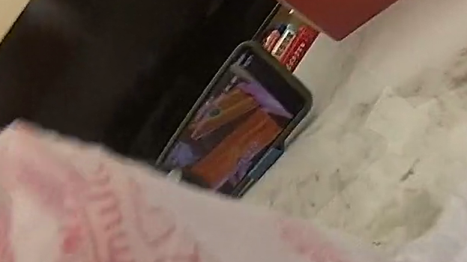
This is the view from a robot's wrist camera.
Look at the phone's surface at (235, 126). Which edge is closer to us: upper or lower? The upper edge.
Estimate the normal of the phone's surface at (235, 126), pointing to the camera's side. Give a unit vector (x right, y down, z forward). (-0.32, 0.30, -0.90)
